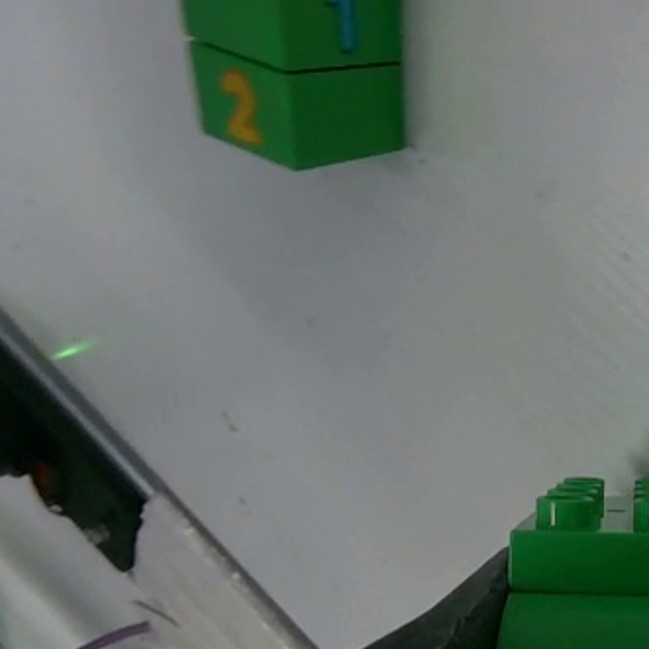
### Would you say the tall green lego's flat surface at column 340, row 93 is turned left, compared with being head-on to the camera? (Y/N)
N

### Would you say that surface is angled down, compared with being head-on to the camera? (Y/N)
Y

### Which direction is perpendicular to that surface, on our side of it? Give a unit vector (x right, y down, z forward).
(0.58, 0.37, -0.72)

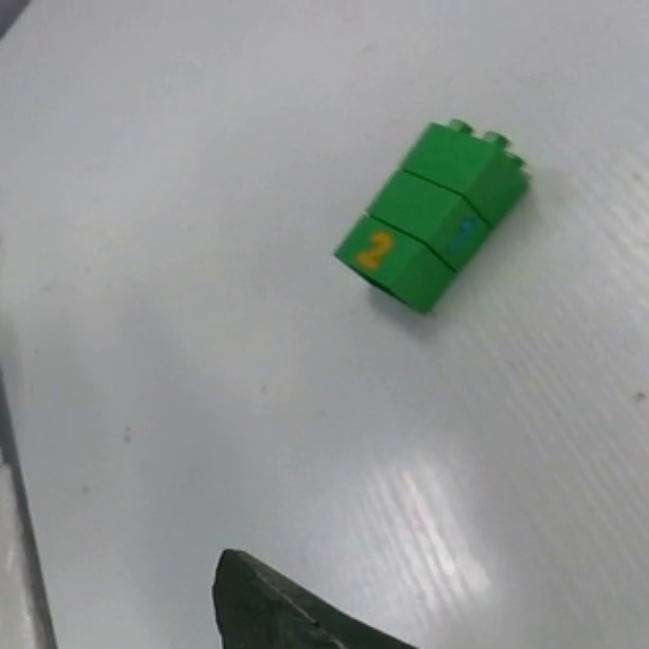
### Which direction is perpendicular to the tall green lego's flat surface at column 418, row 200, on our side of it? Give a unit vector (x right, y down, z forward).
(-0.47, -0.25, -0.85)

